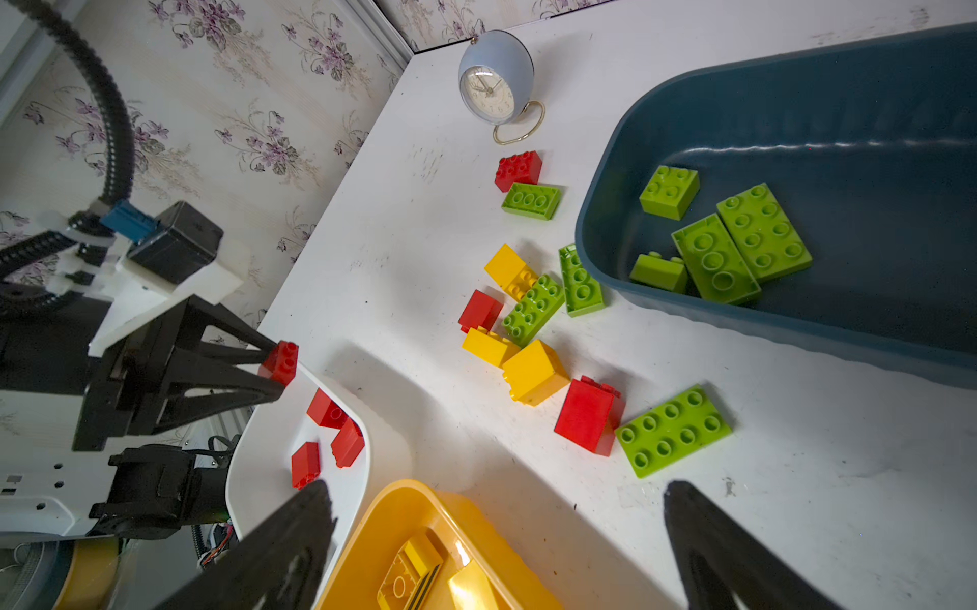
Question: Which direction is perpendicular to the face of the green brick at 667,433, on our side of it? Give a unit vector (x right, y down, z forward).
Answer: [-0.55, -0.36, -0.75]

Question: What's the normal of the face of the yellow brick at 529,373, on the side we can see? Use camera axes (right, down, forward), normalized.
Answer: [-0.57, -0.36, -0.74]

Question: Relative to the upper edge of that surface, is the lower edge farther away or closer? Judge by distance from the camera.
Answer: closer

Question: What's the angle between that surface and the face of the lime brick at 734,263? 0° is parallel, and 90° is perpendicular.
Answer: 2°

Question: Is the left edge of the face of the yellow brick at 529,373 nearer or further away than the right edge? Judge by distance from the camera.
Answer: further away

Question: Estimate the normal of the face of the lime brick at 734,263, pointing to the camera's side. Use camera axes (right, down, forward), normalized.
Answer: [-0.55, -0.39, -0.74]

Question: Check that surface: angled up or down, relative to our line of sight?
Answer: up

